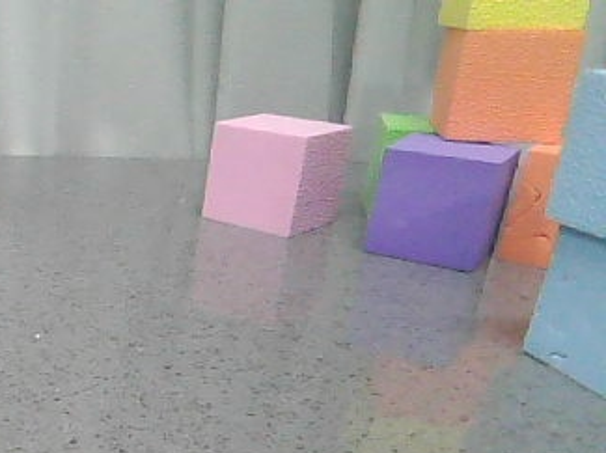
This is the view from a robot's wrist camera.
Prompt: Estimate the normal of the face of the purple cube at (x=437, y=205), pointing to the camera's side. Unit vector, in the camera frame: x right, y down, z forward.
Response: [-0.32, 0.20, -0.92]

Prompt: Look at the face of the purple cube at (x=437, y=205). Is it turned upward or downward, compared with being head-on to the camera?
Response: down

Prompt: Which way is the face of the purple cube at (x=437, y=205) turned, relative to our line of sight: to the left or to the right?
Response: left

